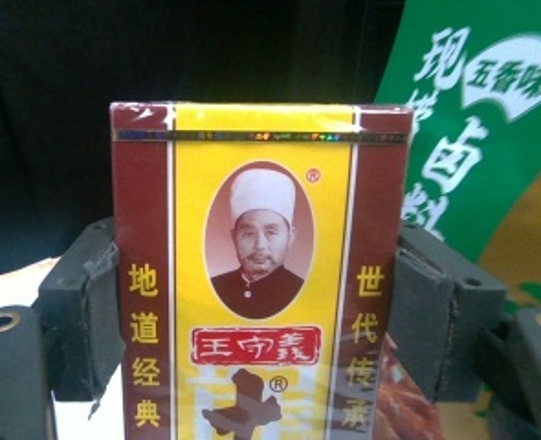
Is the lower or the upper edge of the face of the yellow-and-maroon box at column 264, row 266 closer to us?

The upper edge

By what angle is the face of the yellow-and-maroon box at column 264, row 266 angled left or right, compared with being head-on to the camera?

Right by 8 deg

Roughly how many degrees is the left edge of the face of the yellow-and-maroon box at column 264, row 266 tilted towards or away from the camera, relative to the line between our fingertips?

0 deg

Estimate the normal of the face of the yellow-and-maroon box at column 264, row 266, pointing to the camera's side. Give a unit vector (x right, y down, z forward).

[0.14, 0.25, -0.96]

